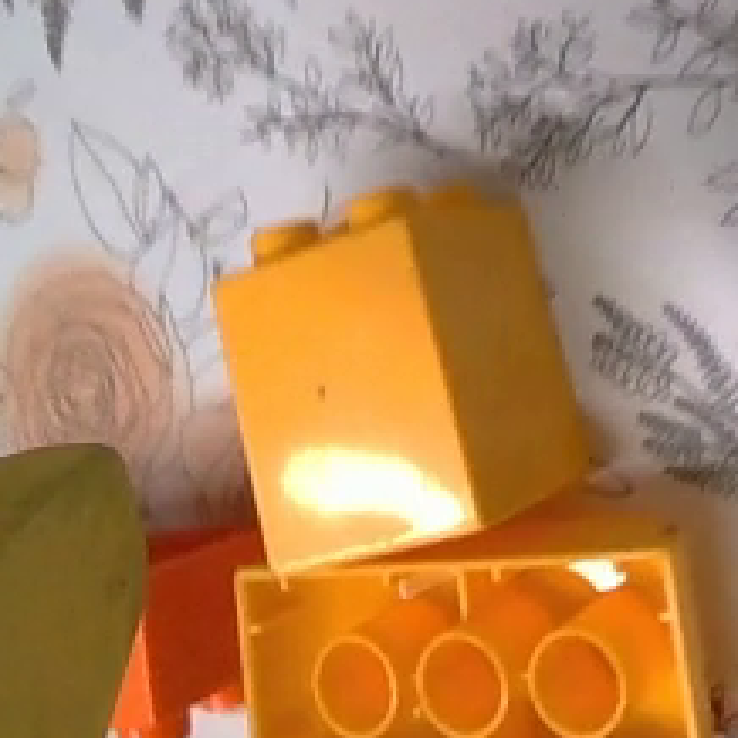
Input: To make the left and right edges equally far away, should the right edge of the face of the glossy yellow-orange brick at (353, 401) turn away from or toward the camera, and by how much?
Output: Turn it away from the camera by 34 deg.
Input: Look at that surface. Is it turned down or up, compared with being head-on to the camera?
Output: Down.
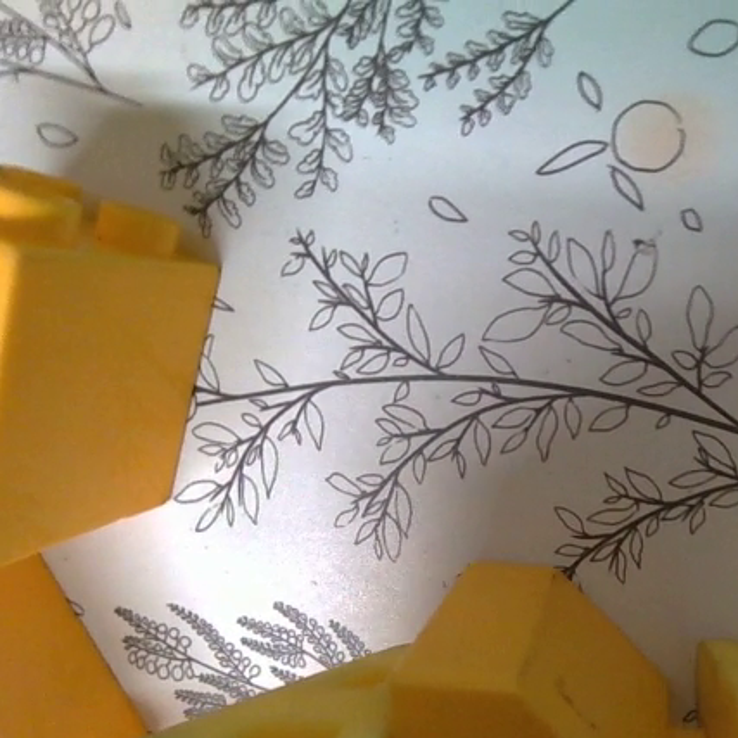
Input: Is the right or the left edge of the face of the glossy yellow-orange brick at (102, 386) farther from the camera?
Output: Right.
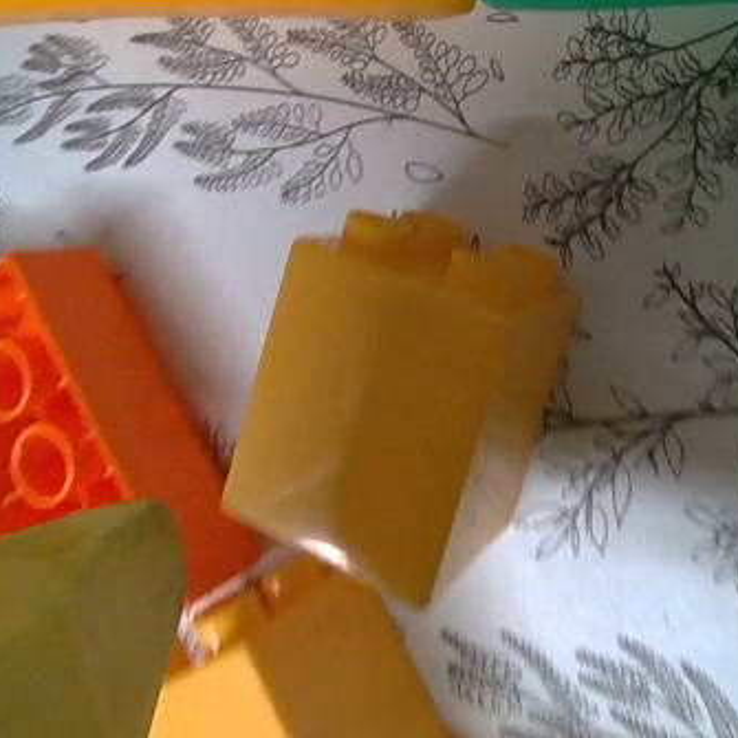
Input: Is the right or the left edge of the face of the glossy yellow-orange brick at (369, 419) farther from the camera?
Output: Left.
